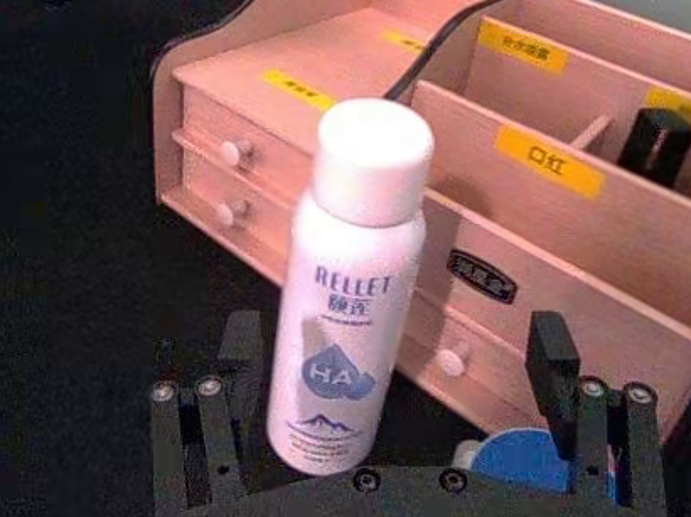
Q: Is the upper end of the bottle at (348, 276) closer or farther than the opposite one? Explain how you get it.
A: Ends: upper (380, 99); lower (312, 474)
Axis, lower to upper (right, down, forward): x=0.14, y=-0.78, z=-0.61
Result: Closer
